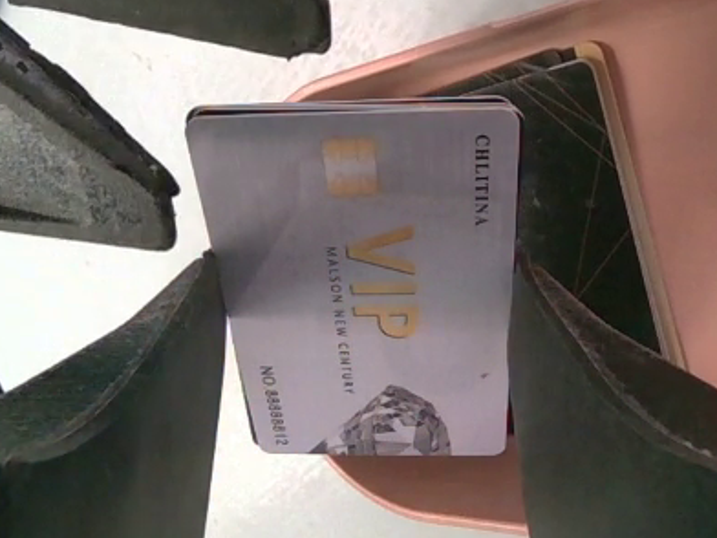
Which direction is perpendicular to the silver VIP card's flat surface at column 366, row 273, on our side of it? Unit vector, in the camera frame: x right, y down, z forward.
(-0.09, 0.62, -0.78)

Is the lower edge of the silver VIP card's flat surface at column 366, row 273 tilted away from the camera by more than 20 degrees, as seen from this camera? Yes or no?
yes

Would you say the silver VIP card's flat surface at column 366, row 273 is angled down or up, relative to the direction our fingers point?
up

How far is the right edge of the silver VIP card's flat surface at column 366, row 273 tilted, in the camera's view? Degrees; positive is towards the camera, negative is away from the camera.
6

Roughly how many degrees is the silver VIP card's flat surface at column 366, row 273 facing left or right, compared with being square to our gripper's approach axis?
left by 4 degrees

